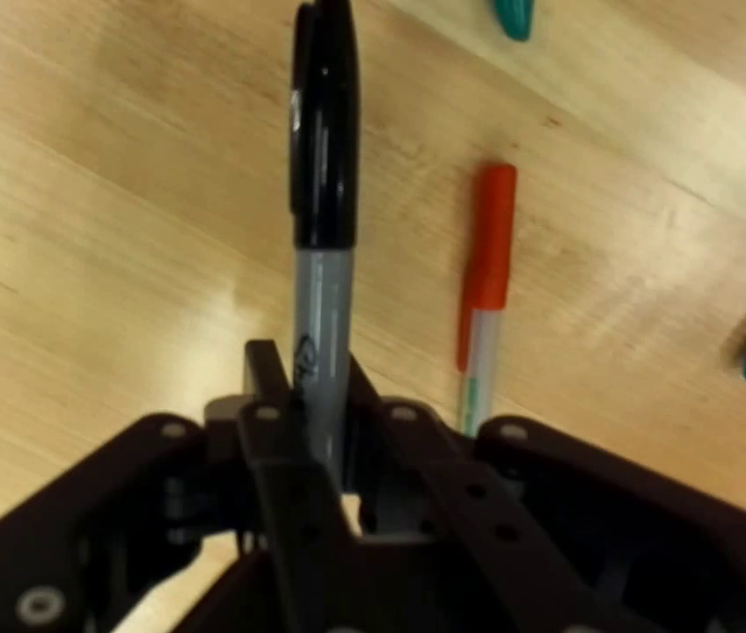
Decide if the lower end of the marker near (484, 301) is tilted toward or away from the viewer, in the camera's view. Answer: away
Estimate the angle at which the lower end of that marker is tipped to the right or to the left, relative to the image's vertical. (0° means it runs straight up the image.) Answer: 7 degrees left
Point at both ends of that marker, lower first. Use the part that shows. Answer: (468, 435) and (500, 163)
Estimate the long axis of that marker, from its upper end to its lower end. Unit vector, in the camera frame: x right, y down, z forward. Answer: [-0.04, 0.92, 0.39]
